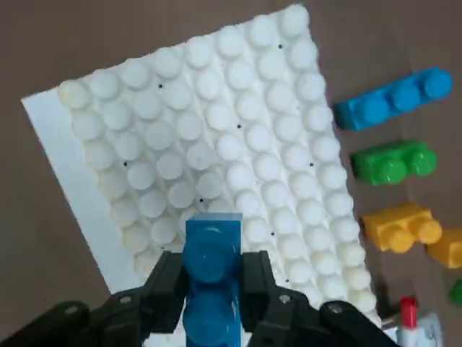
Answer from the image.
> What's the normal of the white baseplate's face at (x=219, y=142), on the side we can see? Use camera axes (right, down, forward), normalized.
[0.04, 0.20, -0.98]
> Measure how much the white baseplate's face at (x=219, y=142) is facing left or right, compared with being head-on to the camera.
0 degrees
